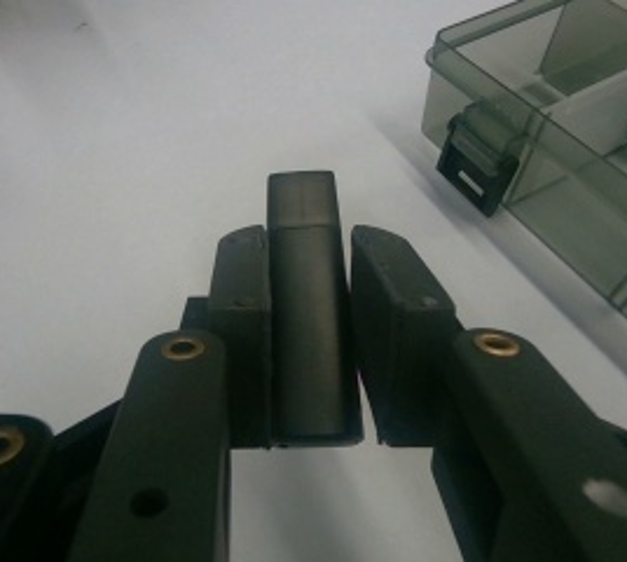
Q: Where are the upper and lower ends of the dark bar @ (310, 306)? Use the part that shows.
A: (299, 172) and (320, 445)
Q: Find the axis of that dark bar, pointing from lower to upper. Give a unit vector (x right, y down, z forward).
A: (-0.07, -0.83, 0.55)
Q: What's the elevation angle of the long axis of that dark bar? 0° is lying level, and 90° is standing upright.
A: 0 deg
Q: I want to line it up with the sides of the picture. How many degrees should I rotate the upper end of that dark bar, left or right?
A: Turn it right by 4 deg
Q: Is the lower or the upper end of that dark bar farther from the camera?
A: The upper end
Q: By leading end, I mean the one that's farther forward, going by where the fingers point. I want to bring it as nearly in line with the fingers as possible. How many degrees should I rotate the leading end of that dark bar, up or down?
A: Turn it down by 39 deg
